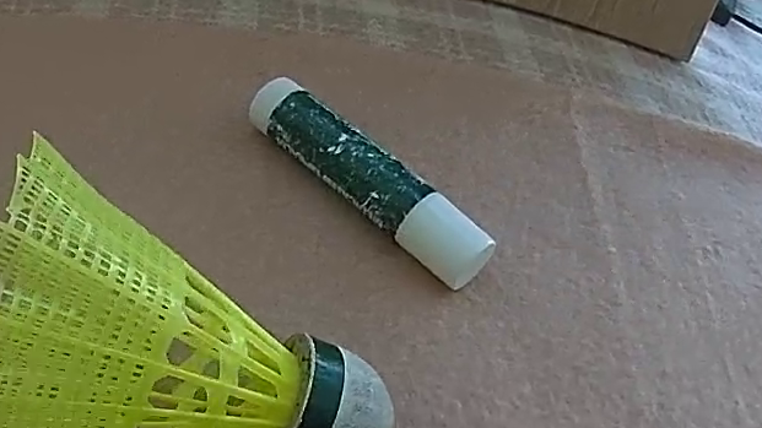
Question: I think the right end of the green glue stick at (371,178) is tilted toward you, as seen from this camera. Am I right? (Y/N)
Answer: Y

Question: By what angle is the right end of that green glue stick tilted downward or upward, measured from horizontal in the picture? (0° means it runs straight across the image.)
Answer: 40 deg down

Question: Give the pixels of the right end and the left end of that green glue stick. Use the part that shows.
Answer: (478,272) and (259,89)

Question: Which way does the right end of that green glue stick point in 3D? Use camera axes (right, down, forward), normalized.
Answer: x=0.71, y=0.63, z=-0.31

